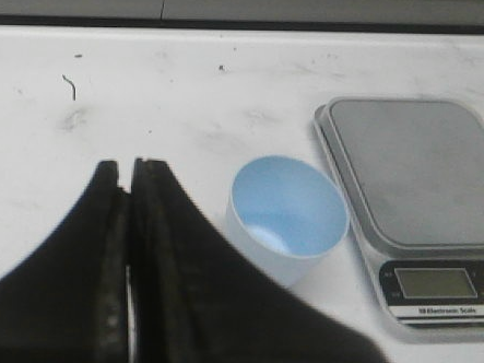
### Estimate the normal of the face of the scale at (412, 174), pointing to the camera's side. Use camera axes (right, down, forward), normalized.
x=0.23, y=-0.53, z=-0.82

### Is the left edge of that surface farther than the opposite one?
No.

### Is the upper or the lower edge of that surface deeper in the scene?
Upper.

